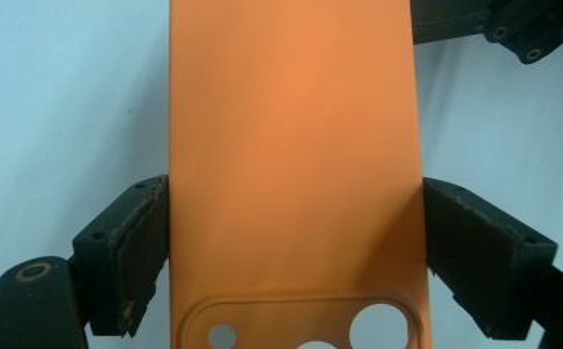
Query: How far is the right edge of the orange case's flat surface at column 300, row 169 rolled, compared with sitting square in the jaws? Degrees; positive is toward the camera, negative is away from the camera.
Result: -1
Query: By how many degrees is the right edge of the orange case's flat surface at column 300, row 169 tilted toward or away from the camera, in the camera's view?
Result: 7 degrees away
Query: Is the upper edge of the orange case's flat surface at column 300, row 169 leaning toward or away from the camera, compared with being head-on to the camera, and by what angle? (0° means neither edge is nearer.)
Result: 6 degrees away
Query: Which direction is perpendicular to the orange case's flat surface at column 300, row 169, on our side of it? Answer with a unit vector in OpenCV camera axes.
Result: (0.07, -0.08, -0.99)
